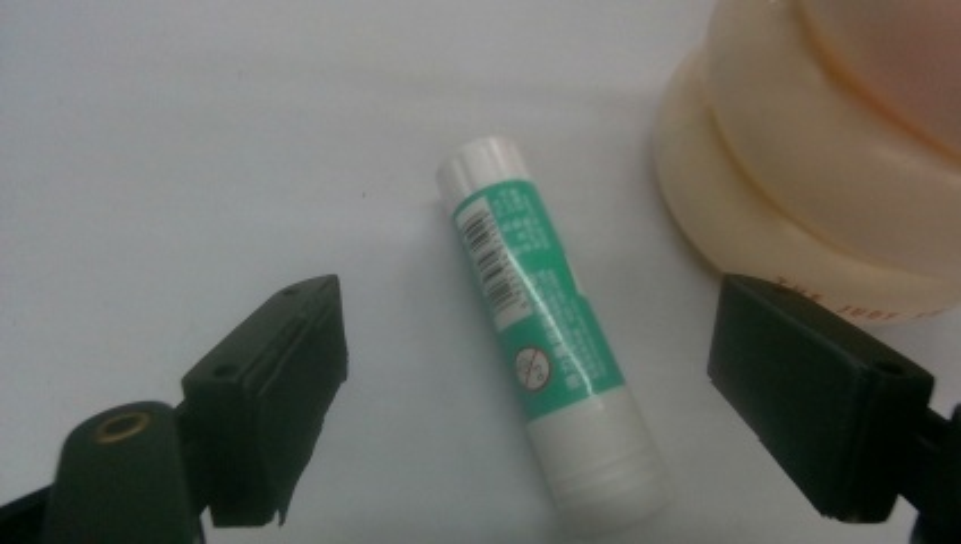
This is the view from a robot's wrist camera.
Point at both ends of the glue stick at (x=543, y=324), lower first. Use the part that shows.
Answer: (x=624, y=526) and (x=471, y=143)
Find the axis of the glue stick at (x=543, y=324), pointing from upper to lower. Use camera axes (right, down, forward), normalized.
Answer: (0.34, 0.90, -0.27)
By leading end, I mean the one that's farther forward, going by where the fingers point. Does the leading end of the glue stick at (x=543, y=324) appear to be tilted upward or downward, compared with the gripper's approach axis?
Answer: Upward.
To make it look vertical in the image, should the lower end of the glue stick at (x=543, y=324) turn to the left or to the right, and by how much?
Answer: Turn it 22 degrees to the left.
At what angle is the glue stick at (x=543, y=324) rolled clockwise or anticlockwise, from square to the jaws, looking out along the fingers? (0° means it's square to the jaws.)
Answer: 24 degrees anticlockwise.
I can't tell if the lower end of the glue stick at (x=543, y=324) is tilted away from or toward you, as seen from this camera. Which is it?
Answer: Toward me.
